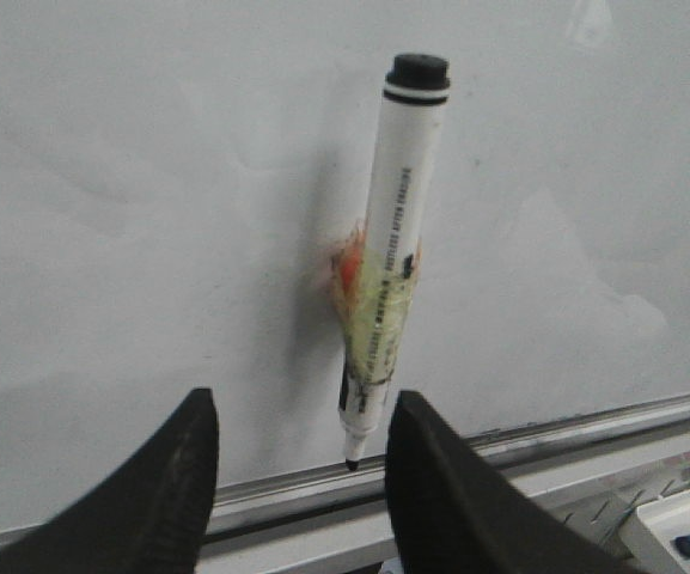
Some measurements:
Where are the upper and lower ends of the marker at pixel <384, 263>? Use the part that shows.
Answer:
<420, 54> and <350, 469>
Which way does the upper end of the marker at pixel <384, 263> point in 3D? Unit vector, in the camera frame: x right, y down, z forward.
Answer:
[0.11, -0.82, -0.56]
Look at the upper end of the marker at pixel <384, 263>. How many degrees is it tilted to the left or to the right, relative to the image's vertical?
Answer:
to the right by 10°
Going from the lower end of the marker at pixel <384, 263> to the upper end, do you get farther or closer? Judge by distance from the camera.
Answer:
closer
